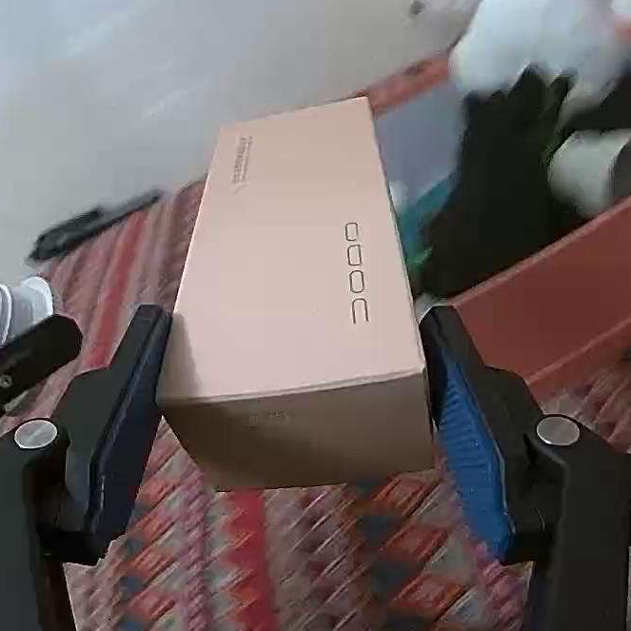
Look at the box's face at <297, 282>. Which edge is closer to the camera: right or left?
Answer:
Right
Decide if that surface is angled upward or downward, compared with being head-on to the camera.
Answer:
Up
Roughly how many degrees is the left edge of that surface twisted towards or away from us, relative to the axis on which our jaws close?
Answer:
Away by 13°
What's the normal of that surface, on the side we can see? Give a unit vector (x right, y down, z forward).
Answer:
x=-0.20, y=-0.68, z=-0.70
